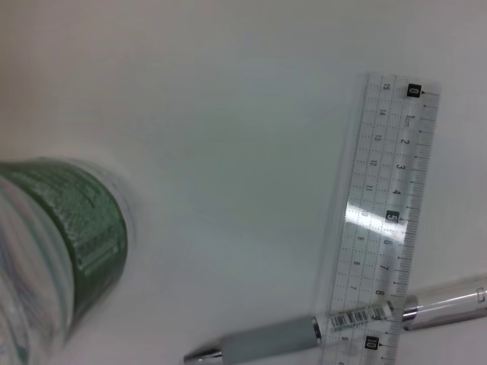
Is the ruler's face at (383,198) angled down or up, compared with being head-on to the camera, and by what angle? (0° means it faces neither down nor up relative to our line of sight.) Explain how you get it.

Normal (right, down, forward): [-0.01, 0.05, -1.00]
Result: down by 5 deg

